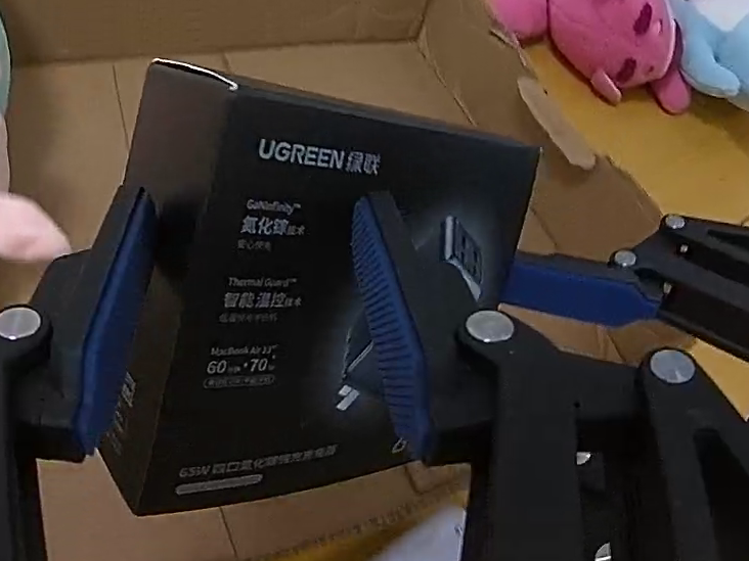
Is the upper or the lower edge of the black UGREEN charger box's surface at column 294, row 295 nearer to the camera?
upper

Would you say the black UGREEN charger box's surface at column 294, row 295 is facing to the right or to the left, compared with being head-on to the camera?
right

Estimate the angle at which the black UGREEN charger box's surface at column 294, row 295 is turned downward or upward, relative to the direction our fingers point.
up by 13°

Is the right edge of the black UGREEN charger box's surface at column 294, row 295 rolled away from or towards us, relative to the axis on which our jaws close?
away

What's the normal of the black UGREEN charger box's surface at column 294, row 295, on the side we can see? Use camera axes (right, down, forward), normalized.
x=0.63, y=0.35, z=-0.70

